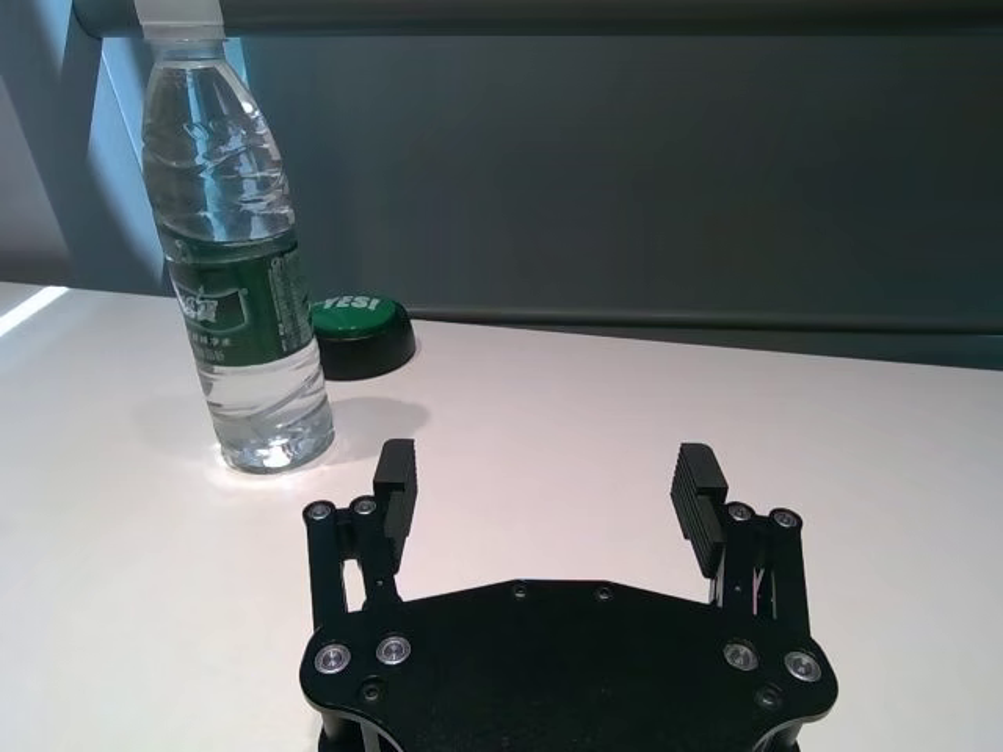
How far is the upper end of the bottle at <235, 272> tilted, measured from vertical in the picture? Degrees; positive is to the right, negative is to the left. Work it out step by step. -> Ends: upper <175, 42>; lower <287, 468>
Result: -15
